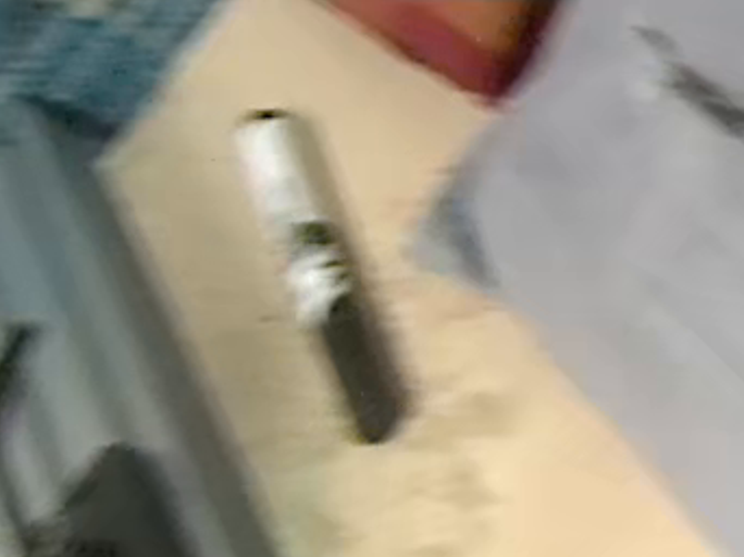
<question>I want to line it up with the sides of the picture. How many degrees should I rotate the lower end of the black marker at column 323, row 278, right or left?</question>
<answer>Turn it 23 degrees left</answer>
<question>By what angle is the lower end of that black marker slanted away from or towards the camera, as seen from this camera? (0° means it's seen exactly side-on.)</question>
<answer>49 degrees towards</answer>
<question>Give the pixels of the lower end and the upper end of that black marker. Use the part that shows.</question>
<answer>column 390, row 436 and column 253, row 114</answer>
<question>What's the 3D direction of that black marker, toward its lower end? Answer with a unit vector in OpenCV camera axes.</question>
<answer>x=0.27, y=0.62, z=-0.74</answer>
